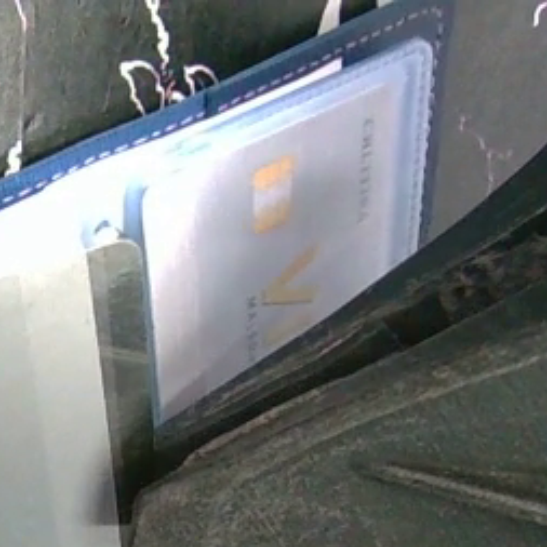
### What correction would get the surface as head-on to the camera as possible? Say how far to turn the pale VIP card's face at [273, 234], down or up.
turn it 10° up

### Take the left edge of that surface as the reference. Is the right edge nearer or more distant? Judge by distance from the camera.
more distant

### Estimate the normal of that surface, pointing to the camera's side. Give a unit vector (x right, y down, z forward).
[0.70, 0.16, -0.70]

